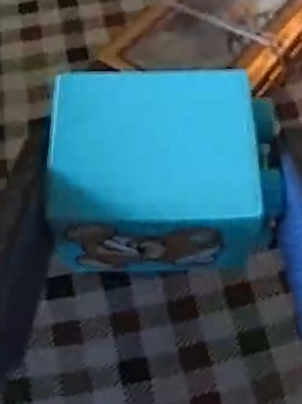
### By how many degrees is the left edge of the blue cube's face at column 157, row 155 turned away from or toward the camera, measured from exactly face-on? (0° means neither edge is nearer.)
Away from the camera by 1°.

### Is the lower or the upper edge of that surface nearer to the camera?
The lower edge.

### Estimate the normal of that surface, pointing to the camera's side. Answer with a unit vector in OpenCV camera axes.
x=-0.02, y=-0.37, z=-0.93

